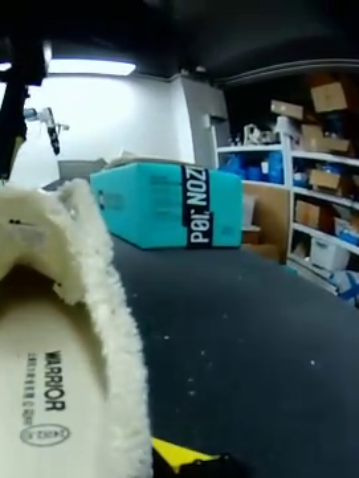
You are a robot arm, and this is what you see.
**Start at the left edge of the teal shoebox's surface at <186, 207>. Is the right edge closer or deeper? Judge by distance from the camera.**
deeper

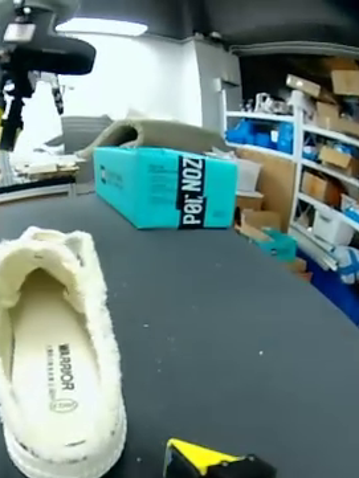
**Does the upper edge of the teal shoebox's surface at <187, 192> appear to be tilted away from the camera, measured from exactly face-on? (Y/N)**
N

